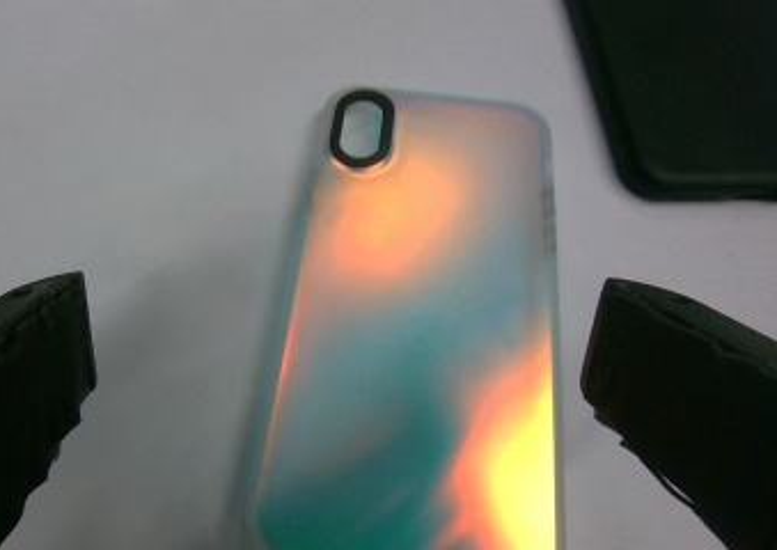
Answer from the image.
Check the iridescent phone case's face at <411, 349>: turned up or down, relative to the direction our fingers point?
up
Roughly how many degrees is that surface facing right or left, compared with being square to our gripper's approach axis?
1° left
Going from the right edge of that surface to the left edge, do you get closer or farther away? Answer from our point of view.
closer
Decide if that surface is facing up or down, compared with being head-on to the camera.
up
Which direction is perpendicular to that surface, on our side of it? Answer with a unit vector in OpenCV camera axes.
x=0.17, y=-0.40, z=-0.90
